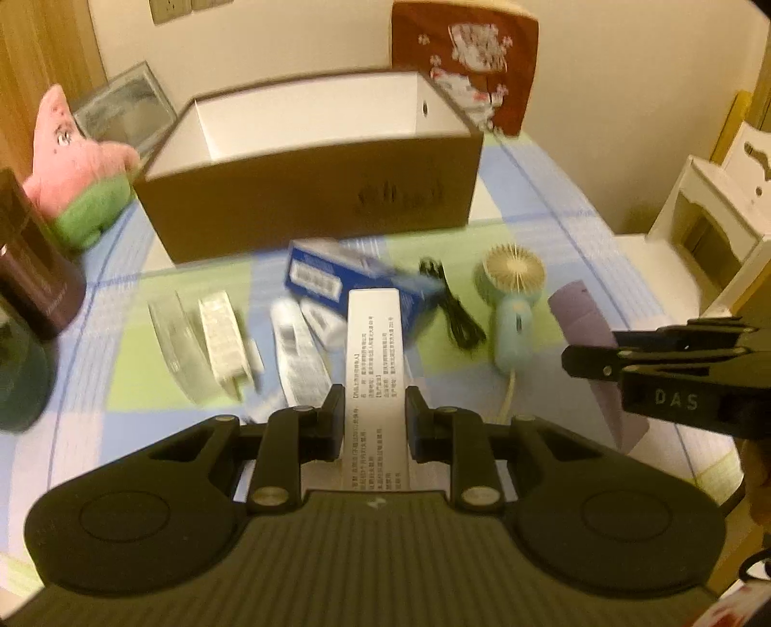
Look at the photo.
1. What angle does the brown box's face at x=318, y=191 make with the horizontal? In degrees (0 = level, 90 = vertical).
88°
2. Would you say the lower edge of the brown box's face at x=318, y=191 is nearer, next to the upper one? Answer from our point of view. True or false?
false
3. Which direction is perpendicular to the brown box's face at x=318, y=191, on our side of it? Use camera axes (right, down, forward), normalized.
[0.17, 0.82, -0.55]
